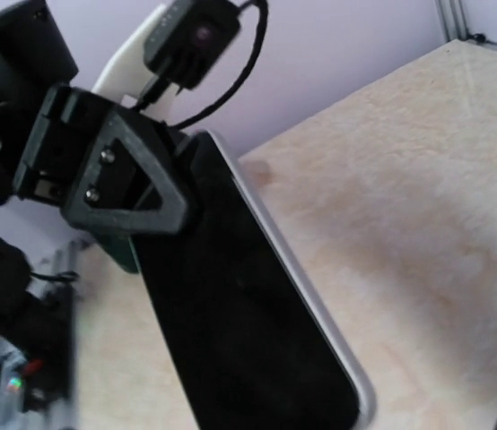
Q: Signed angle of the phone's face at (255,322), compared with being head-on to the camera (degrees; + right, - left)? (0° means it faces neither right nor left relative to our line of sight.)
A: -43
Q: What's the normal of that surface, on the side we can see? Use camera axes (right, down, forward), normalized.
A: [-0.68, -0.25, -0.69]
